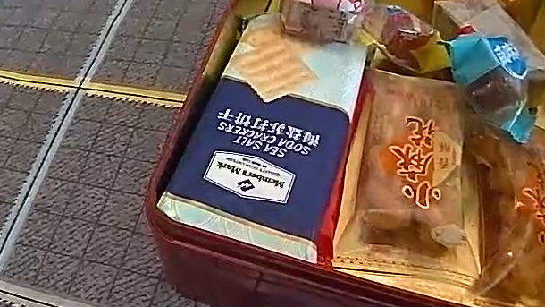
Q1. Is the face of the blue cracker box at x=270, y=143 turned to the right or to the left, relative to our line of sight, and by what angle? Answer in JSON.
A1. {"direction": "right", "degrees": 7}

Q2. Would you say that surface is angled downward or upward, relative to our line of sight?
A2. Up.

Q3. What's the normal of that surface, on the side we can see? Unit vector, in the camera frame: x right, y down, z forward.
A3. x=0.10, y=-0.59, z=-0.80

